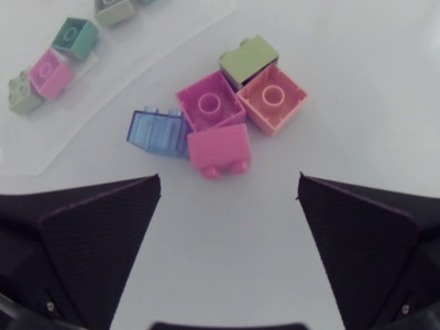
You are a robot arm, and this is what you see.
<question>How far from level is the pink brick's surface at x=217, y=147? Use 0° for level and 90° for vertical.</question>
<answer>3 degrees</answer>
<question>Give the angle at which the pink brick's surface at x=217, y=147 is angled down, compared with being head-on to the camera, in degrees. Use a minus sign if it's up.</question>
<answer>-8</answer>
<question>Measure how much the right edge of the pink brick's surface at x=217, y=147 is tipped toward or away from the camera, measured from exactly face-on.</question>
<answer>toward the camera by 6 degrees</answer>
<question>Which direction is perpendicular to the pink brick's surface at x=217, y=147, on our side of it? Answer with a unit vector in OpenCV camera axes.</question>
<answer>(-0.09, -0.08, -0.99)</answer>
